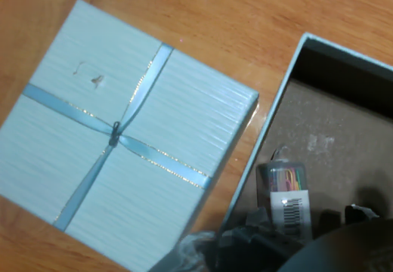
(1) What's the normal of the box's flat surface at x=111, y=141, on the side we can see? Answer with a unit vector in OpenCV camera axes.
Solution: [-0.16, -0.12, -0.98]
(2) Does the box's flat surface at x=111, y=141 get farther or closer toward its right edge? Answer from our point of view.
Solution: Closer.
